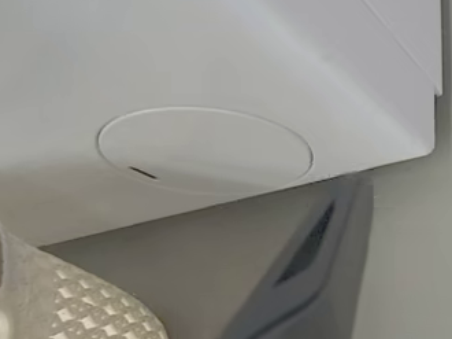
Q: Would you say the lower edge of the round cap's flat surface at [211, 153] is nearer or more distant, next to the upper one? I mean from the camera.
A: More distant.
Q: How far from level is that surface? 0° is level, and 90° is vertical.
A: 88 degrees.
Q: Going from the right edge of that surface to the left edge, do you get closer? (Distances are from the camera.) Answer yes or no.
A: No.
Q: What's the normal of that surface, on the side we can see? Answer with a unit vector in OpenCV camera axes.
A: (-0.11, 0.91, -0.39)
